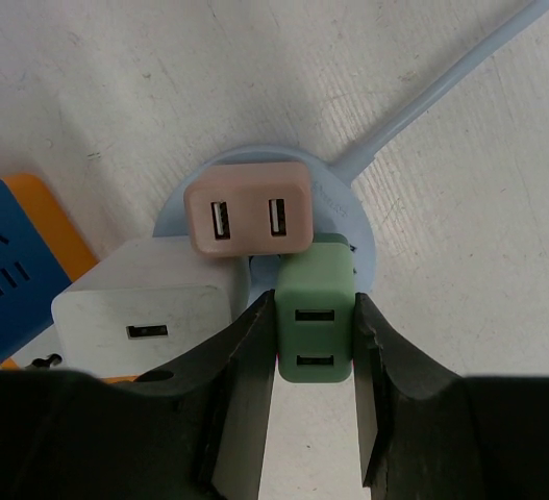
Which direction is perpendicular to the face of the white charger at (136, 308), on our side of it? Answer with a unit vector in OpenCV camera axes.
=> (-0.02, 0.31, -0.95)
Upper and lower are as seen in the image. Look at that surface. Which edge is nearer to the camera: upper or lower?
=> The upper edge
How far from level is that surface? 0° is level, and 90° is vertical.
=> 2°
